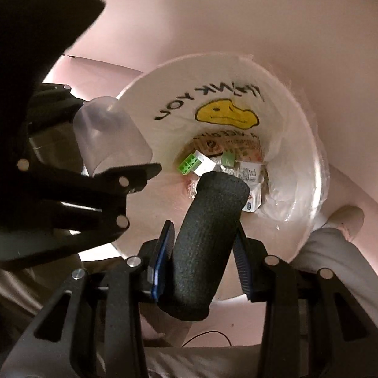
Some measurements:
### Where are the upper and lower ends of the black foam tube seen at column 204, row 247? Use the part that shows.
column 226, row 173 and column 180, row 319

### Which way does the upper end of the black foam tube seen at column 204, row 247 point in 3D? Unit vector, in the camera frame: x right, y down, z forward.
x=0.32, y=-0.89, z=0.32

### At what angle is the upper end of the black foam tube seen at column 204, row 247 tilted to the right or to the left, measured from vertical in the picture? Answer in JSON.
{"direction": "right", "degrees": 17}

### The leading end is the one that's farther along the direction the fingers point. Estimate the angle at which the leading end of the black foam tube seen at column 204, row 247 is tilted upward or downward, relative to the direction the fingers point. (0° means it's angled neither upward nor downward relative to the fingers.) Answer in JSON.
{"direction": "up", "degrees": 52}

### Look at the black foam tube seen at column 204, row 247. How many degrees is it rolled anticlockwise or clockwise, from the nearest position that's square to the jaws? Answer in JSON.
{"direction": "clockwise", "degrees": 21}

